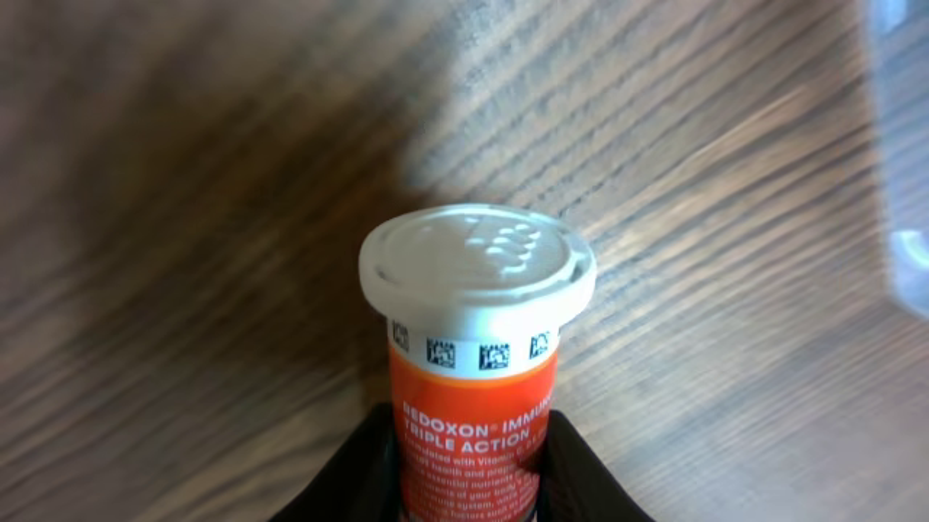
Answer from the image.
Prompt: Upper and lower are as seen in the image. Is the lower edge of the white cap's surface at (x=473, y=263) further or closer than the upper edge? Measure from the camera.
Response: closer

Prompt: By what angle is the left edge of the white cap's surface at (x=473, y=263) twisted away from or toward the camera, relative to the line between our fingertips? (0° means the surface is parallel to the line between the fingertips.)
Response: 1 degree away from the camera

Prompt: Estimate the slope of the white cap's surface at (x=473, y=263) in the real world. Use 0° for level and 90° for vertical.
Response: 81 degrees

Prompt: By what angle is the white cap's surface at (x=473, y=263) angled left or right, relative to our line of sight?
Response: 0 degrees

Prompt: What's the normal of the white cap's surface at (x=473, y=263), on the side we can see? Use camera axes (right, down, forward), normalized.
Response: (-0.01, -0.85, -0.53)

